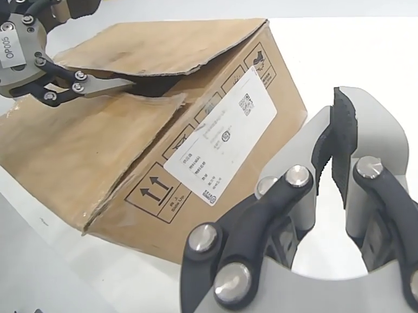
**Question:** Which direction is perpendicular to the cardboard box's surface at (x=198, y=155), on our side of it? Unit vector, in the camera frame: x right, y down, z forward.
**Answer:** (0.63, 0.24, -0.74)

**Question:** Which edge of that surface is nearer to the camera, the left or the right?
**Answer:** The left edge

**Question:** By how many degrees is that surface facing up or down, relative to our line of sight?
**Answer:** Down by 18°

